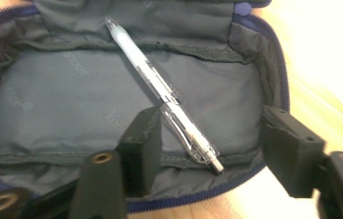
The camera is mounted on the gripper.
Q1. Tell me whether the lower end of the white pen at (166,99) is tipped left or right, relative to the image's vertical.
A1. Right.

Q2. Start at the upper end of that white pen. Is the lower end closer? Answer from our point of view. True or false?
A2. True.

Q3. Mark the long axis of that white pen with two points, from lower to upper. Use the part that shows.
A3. (217,174) and (109,15)

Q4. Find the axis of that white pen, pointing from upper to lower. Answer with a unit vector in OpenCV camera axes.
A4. (0.55, 0.81, -0.20)

